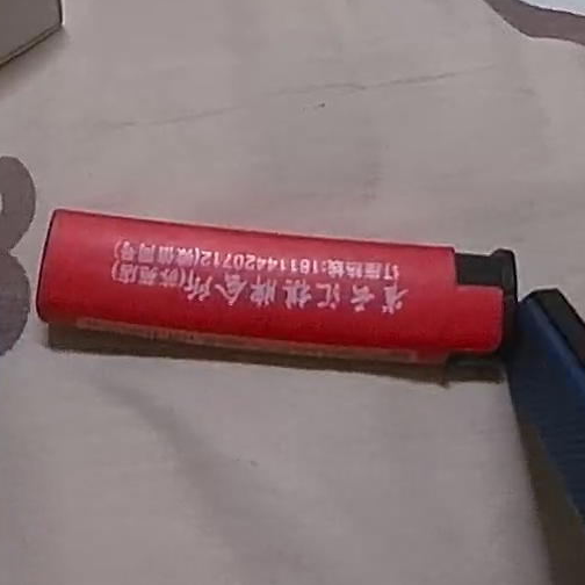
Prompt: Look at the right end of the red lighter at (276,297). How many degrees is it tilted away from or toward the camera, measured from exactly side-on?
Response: 5° away from the camera.

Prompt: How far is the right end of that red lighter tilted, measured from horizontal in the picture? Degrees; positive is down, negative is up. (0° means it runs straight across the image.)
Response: 7

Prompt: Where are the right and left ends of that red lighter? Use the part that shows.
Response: (514,318) and (40,262)

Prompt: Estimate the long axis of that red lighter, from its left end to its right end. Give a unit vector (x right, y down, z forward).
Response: [0.99, 0.12, 0.11]

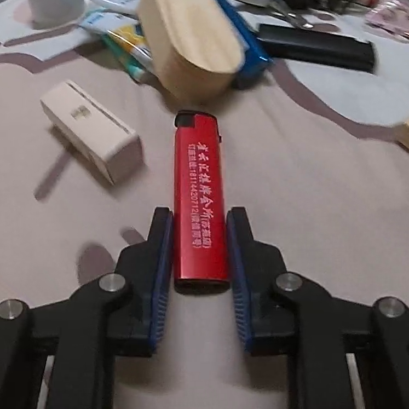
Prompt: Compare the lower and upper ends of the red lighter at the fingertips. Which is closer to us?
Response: The lower end.

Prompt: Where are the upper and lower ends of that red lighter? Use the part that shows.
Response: (196,110) and (201,292)

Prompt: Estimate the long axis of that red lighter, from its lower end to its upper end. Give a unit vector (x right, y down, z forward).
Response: [-0.04, -0.87, 0.49]

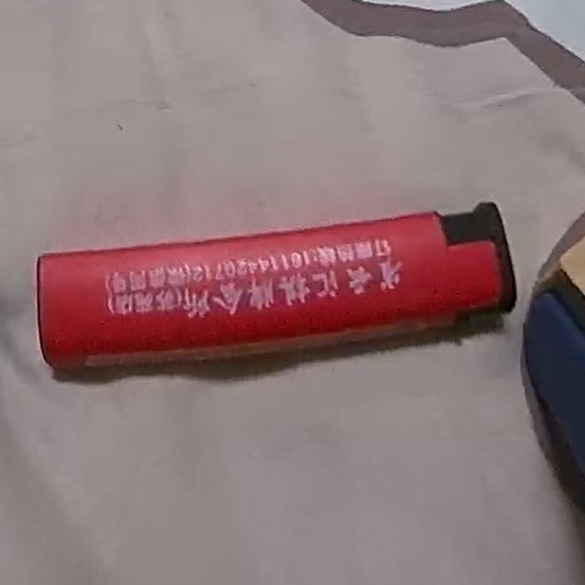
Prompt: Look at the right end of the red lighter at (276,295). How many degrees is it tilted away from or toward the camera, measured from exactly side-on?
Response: 5° away from the camera.

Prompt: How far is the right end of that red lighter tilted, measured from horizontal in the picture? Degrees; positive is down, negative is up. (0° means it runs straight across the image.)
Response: -7

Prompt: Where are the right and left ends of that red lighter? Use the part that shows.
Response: (512,256) and (37,318)

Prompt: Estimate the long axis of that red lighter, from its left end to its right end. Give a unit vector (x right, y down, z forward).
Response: [0.99, -0.13, 0.11]

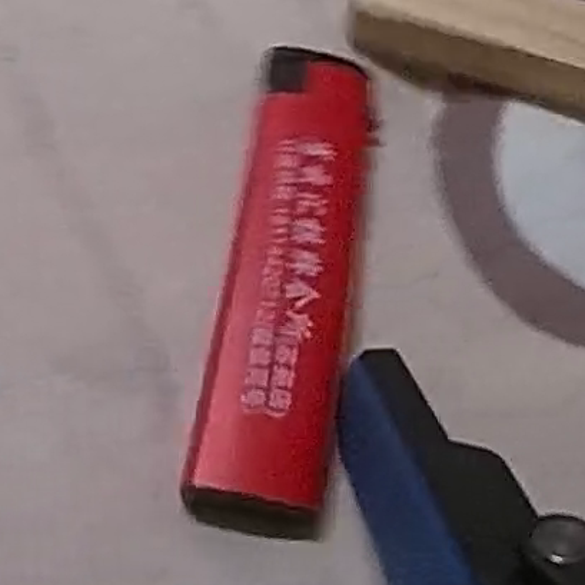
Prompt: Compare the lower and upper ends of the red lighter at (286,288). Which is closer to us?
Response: The lower end.

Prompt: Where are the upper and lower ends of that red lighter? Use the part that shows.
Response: (322,51) and (240,523)

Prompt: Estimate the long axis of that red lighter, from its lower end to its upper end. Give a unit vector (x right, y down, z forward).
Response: [0.15, -0.88, 0.45]

